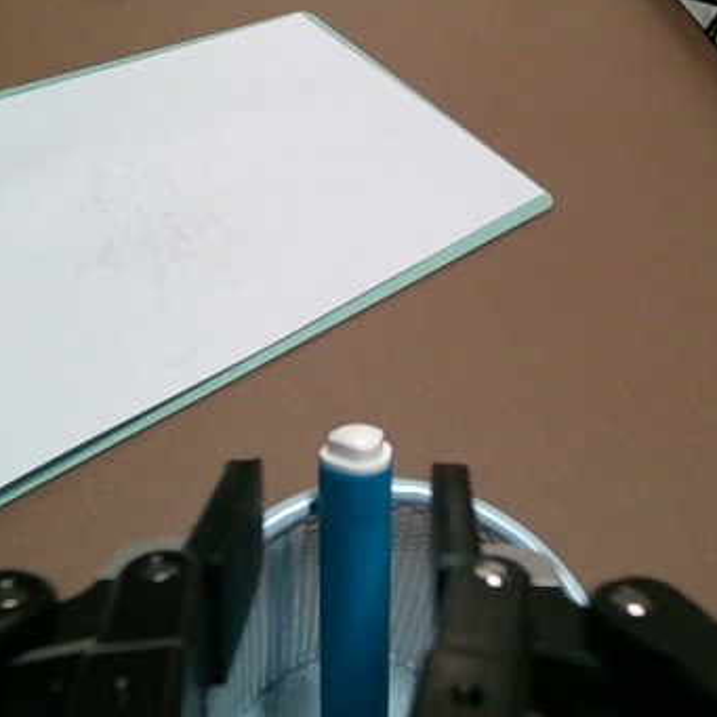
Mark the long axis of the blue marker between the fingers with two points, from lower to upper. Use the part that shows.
column 354, row 716 and column 359, row 425
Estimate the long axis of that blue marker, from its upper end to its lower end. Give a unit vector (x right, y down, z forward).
[-0.01, 0.99, 0.15]
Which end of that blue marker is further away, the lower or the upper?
lower
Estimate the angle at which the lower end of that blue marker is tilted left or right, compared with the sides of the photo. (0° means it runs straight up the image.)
left by 1 degree
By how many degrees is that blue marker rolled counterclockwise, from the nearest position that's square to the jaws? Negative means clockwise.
-2
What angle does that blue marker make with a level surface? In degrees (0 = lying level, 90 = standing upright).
47 degrees
